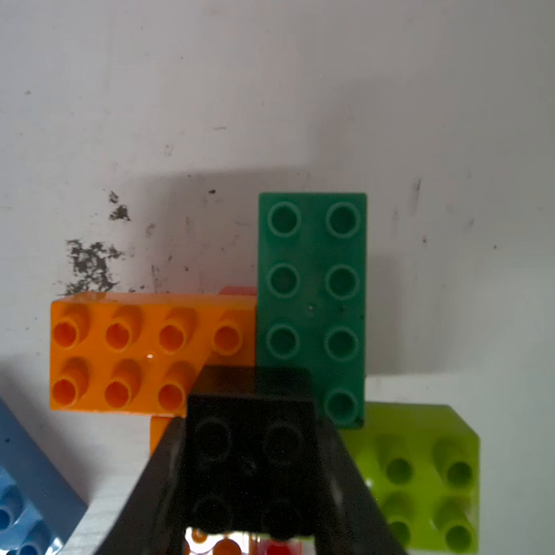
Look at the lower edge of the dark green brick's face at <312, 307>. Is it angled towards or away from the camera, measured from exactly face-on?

Away.

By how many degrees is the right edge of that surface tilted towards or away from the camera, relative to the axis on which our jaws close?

2° towards.

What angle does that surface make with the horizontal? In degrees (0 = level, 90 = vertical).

1°.

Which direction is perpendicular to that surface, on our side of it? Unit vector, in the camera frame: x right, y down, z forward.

x=0.04, y=0.08, z=-1.00

